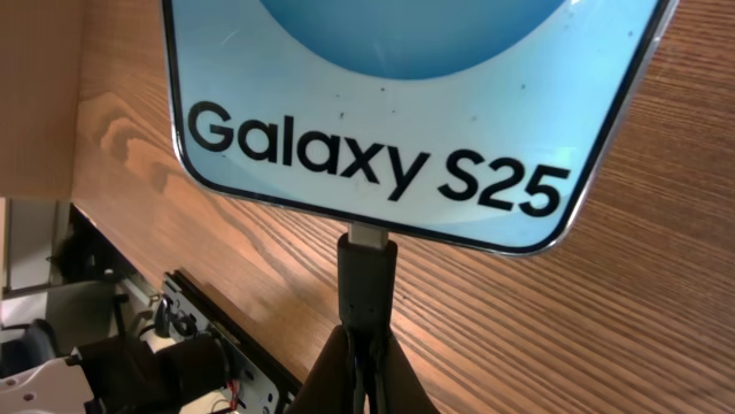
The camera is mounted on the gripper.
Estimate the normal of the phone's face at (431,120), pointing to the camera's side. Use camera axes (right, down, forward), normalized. x=-0.22, y=0.40, z=-0.89
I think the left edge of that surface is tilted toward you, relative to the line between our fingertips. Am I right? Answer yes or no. no
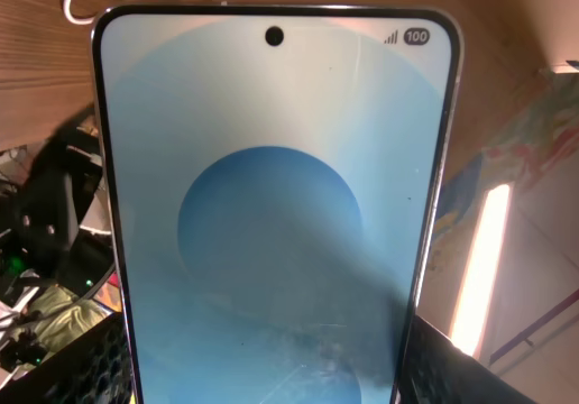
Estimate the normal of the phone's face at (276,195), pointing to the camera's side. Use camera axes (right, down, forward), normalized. x=0.04, y=0.30, z=-0.95
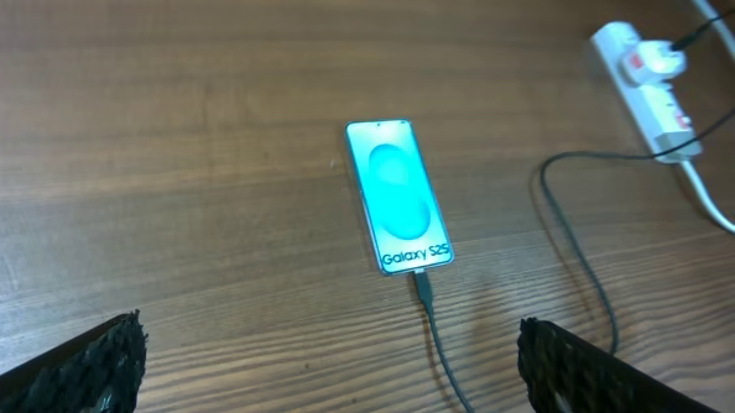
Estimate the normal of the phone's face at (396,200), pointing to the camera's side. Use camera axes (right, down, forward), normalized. x=0.29, y=-0.35, z=-0.89
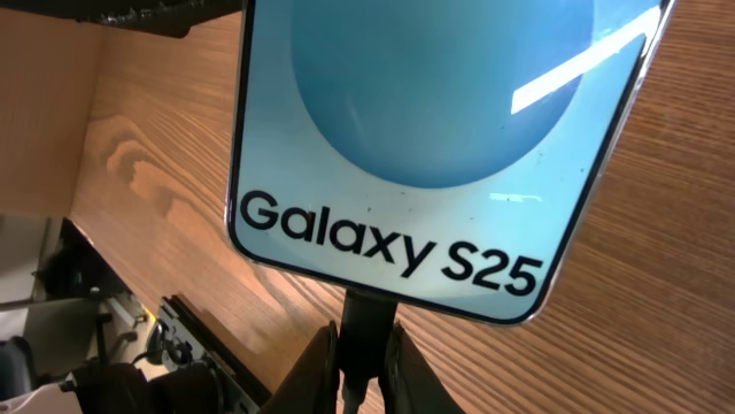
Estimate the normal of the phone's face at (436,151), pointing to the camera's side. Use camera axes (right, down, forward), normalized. x=-0.16, y=0.31, z=-0.94
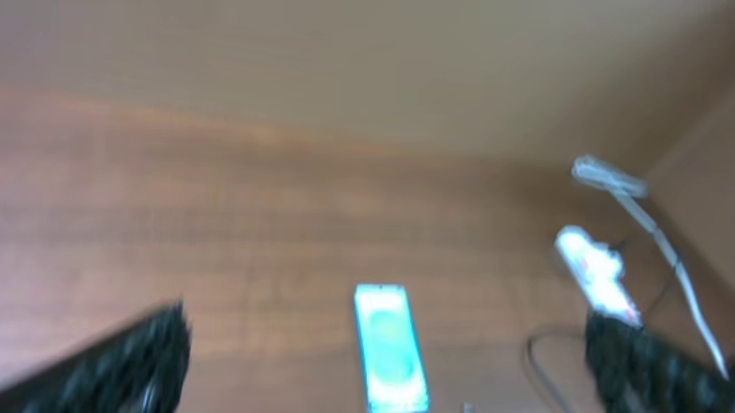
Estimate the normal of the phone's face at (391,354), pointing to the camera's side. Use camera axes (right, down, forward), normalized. x=0.31, y=-0.64, z=-0.70
